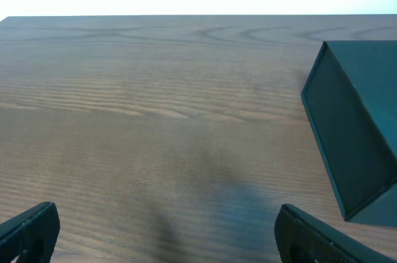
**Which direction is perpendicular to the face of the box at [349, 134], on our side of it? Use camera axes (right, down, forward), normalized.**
x=-1.00, y=-0.07, z=0.04

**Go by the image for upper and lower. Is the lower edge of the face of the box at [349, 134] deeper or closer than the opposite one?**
closer

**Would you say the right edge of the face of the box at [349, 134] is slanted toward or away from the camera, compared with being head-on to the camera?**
toward

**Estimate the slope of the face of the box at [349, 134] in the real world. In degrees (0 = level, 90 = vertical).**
89 deg

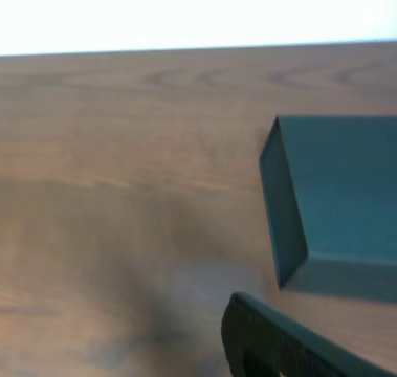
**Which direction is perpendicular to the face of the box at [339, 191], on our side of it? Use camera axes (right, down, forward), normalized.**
x=0.10, y=-0.60, z=-0.79

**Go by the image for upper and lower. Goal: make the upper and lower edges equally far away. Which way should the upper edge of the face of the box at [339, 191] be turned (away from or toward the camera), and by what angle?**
turn it toward the camera by 40 deg

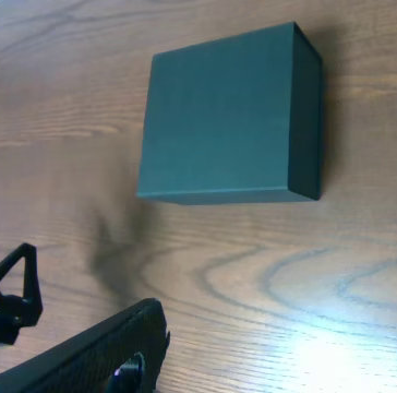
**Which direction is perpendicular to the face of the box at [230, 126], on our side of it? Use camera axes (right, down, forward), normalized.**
x=-0.65, y=-0.16, z=-0.74

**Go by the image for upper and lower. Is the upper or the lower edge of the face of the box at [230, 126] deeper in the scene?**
upper

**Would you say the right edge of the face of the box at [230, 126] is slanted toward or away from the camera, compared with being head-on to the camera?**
toward

